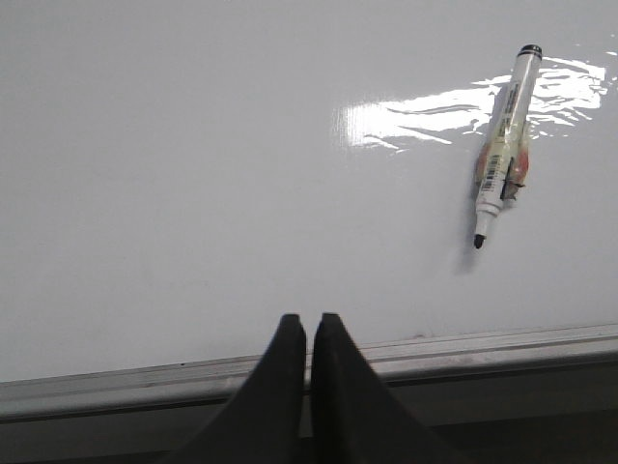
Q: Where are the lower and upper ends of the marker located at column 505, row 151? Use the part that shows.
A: column 480, row 248 and column 533, row 44
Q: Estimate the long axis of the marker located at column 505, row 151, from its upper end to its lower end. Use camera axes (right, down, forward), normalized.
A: (-0.33, 0.92, -0.22)
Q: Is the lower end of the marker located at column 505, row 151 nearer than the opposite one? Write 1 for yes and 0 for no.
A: 1
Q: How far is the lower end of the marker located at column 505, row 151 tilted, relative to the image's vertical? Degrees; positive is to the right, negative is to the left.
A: -15
